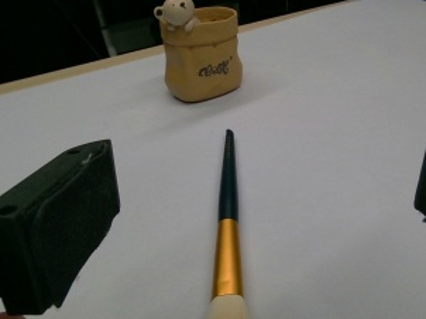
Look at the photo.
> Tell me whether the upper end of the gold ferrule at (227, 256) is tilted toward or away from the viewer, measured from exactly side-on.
away
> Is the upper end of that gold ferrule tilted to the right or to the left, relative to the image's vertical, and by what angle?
0°
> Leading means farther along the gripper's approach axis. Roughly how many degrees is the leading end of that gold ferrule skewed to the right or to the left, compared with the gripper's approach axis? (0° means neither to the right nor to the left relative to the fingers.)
3° left
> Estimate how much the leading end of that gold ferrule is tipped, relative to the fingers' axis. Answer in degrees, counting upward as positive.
22
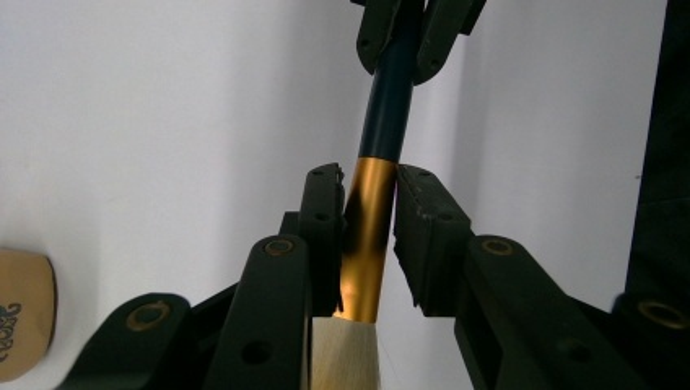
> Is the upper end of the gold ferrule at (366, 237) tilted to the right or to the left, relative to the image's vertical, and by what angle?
7° right
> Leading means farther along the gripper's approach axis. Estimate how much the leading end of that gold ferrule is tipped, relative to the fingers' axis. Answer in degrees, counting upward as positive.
70
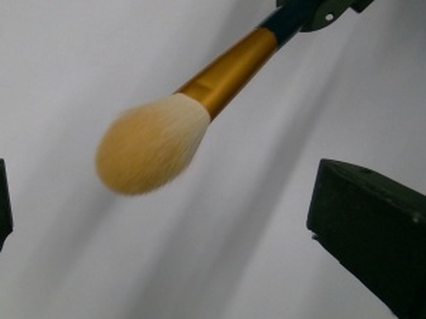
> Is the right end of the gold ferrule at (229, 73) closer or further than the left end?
further
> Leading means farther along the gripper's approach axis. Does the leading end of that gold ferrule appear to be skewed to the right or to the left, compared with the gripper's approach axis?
right
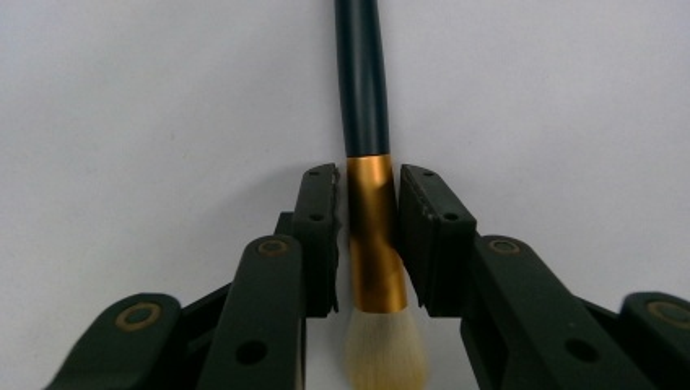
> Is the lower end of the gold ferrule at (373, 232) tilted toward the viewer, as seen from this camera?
no
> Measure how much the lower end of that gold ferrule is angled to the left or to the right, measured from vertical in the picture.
6° right
